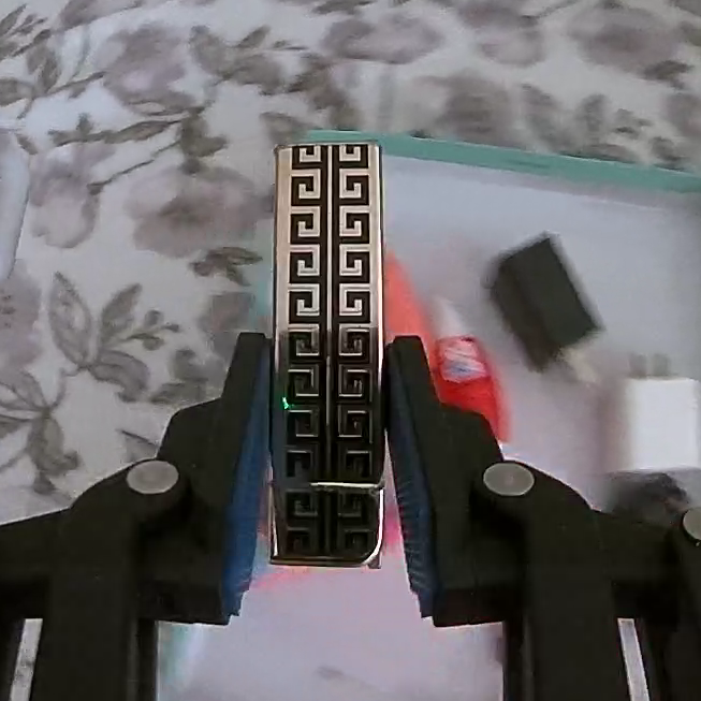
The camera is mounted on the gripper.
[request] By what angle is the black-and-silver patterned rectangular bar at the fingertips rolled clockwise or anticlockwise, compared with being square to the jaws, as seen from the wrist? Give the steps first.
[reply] Ends: upper (332, 142); lower (327, 565)
Axis, lower to upper (right, down, forward): x=0.00, y=-1.00, z=0.08
Fingers: x=-0.04, y=-0.50, z=0.87
Result: clockwise by 1°
